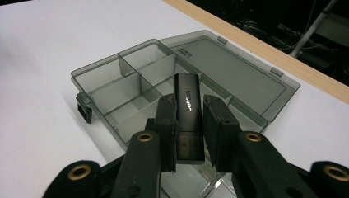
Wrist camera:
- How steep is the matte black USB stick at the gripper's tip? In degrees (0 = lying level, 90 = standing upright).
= 14 deg.
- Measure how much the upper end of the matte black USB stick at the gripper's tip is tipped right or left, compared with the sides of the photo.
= Left by 3 deg.
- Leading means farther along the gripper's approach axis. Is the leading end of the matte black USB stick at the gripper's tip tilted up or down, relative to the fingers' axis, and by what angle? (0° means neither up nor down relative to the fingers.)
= Up by 46 deg.
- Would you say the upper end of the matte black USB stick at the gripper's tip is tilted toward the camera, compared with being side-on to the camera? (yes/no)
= No.
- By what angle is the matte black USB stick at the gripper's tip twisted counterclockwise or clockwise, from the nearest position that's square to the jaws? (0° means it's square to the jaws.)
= Counterclockwise by 1 deg.
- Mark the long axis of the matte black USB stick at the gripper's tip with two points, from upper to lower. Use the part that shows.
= (187, 73) and (191, 163)
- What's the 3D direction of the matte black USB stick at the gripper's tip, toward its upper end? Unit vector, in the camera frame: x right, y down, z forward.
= x=-0.01, y=-0.90, z=0.43
